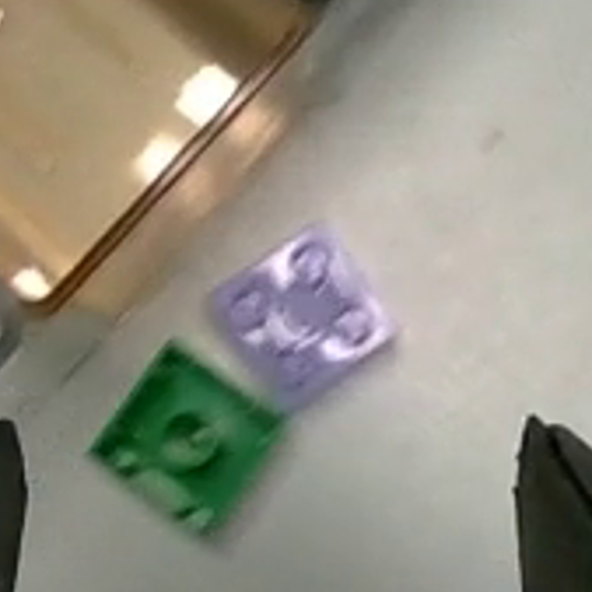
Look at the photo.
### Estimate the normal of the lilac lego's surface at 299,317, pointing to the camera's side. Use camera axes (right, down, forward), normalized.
(-0.08, -0.09, -0.99)

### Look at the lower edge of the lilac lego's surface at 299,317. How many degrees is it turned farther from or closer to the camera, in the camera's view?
4° closer

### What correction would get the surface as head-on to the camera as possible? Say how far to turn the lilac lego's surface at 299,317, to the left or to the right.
turn it 5° right

